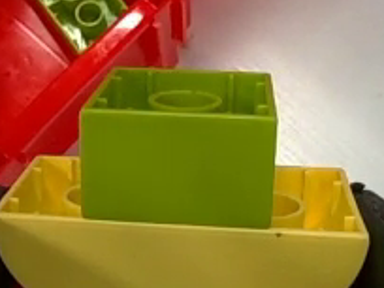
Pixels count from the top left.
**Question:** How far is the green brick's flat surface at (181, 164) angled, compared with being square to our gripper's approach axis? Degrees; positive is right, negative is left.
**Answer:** -4

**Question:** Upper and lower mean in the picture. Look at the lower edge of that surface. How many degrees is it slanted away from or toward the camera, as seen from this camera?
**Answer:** 24° away.

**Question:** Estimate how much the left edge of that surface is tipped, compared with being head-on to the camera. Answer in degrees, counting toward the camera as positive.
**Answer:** -5

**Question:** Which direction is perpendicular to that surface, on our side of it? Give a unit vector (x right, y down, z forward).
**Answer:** x=-0.06, y=0.38, z=-0.92

